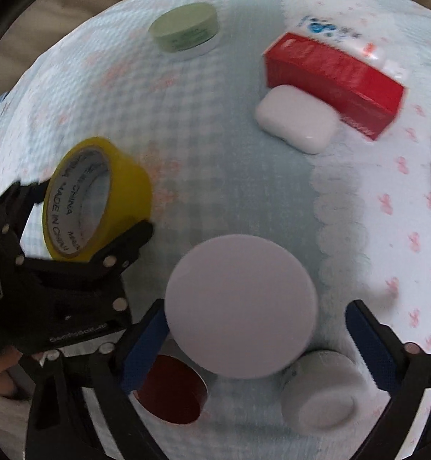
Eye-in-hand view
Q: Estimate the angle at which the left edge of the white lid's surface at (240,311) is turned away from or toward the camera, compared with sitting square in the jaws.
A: away from the camera by 1°
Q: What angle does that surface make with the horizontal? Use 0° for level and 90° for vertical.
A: 2°
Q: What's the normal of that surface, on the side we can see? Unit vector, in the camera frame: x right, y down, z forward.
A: x=-0.21, y=-0.13, z=-0.97
